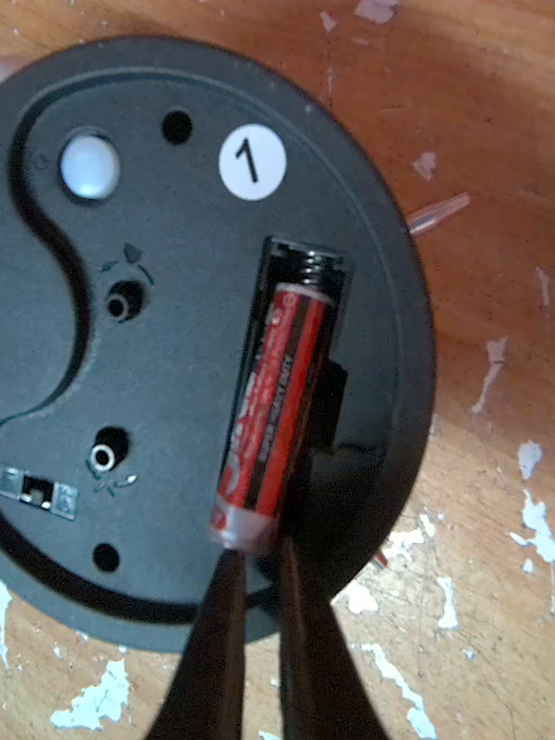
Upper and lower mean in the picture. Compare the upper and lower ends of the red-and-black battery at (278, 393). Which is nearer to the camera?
upper
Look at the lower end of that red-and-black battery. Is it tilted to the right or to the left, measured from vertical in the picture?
left
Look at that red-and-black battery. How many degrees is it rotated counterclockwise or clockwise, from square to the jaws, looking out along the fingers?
CW by 18°
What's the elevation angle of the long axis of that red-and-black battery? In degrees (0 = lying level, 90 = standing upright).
8°
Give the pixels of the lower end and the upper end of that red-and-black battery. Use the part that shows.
(233, 550) and (318, 252)
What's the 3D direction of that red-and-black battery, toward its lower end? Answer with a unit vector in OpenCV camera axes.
x=-0.29, y=0.95, z=0.14
